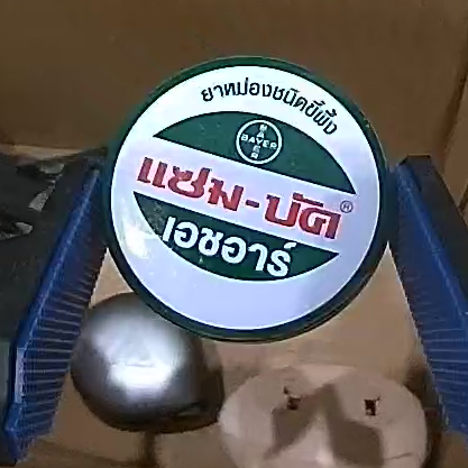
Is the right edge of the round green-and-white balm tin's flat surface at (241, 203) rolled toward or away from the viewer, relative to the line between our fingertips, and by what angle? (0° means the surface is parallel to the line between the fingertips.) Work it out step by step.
Normal (right, down, forward): x=-0.07, y=-0.07, z=-0.99
Line between the fingertips: x=1.00, y=0.00, z=-0.01
Result: 3 degrees toward the viewer.
